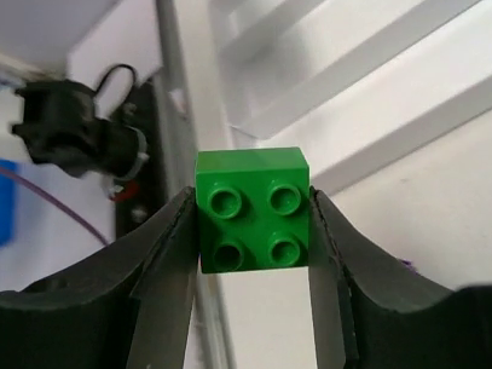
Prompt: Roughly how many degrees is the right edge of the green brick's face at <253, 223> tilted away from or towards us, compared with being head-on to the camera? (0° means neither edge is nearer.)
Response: 2° away

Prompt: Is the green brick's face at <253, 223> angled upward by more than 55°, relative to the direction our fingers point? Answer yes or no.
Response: No

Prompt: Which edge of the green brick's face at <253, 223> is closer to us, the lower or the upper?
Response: Upper

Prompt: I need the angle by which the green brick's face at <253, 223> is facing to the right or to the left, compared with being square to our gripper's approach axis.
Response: 5° right

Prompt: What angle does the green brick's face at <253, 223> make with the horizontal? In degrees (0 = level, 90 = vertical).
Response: 52°

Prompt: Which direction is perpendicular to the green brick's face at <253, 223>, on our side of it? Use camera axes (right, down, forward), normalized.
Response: (0.01, 0.28, -0.96)

